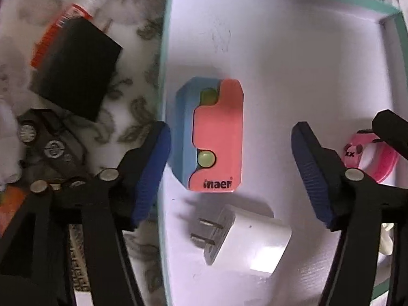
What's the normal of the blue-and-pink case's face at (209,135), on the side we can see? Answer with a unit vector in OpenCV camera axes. (0.11, 0.04, -0.99)
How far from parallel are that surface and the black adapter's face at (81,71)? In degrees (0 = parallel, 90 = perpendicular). 52°
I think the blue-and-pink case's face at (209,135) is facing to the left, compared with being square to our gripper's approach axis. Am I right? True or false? false
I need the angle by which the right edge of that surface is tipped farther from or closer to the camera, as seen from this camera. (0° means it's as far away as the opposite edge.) 7° farther
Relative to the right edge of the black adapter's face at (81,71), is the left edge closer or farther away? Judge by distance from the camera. closer
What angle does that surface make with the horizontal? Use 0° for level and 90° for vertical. 48°
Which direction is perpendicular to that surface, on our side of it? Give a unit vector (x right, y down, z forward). (0.83, 0.19, -0.53)
